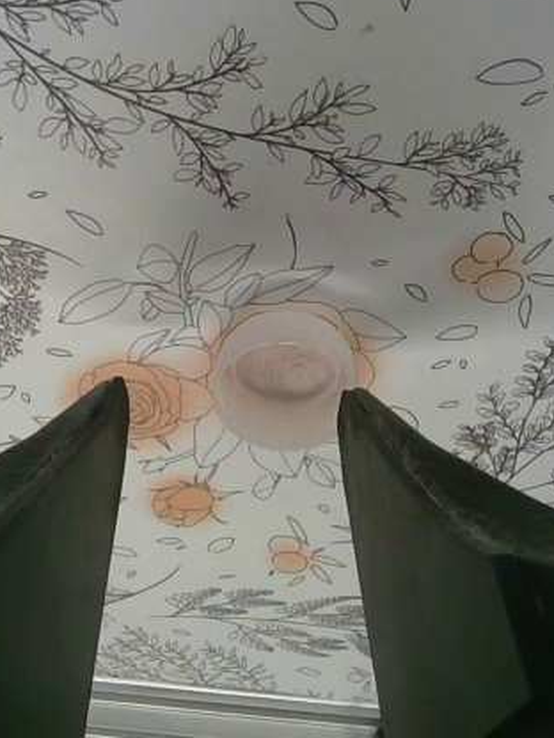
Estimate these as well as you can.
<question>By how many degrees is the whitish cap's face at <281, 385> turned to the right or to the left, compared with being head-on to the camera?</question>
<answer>4° left</answer>
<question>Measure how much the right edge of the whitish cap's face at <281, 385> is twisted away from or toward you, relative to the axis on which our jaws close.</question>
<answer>5° toward</answer>
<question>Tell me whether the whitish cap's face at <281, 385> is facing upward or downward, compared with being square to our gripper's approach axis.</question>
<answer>up</answer>
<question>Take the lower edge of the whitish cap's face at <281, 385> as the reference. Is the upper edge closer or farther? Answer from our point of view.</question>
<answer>closer</answer>
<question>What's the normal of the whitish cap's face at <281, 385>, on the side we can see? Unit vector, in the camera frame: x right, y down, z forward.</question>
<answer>(-0.06, 0.64, -0.77)</answer>
